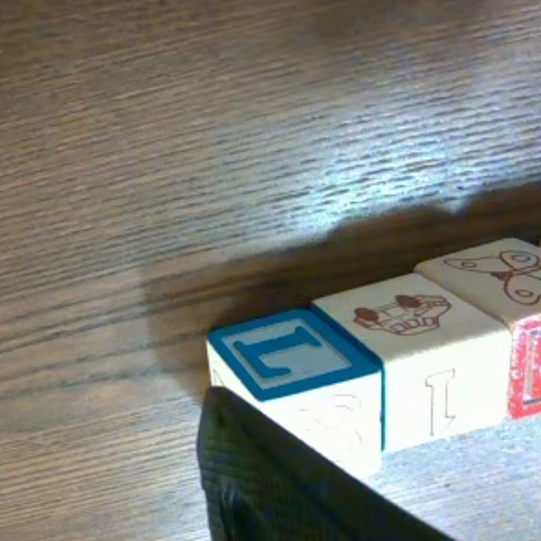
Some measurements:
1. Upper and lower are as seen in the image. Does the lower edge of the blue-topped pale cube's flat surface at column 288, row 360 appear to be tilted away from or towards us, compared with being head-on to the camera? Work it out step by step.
Normal (right, down, forward): [-0.05, -0.84, -0.53]
Result: Towards.
